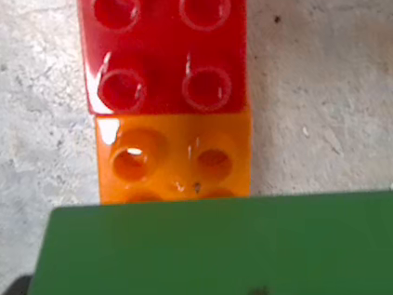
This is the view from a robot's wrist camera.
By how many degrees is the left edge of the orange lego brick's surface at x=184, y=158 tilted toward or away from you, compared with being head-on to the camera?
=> 1° away
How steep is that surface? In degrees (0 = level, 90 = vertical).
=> 6°
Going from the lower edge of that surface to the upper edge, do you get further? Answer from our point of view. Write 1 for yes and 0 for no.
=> 0
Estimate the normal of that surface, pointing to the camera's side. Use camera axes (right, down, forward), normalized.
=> (0.00, 0.51, -0.86)
